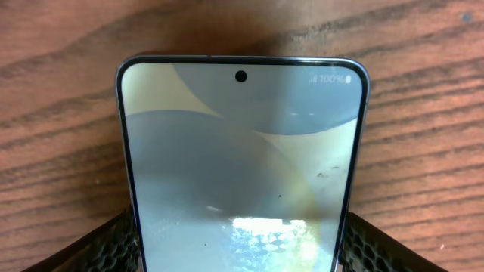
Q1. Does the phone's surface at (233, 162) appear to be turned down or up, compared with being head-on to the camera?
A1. Down.

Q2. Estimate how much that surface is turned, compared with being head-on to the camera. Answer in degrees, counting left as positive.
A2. 2

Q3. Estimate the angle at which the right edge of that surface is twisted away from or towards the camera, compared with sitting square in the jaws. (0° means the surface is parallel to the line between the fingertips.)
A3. Away from the camera by 1 deg.

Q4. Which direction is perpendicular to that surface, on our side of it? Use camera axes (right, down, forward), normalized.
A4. x=0.00, y=0.30, z=-0.95

